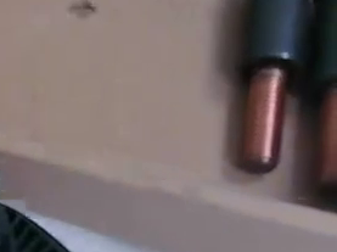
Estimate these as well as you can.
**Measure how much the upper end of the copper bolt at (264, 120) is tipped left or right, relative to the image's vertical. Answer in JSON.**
{"direction": "right", "degrees": 5}

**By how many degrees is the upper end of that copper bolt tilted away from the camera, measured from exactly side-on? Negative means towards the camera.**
26

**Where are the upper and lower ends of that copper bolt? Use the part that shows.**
(268, 67) and (259, 173)

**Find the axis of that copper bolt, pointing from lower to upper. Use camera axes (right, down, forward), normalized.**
x=0.12, y=-0.90, z=0.42

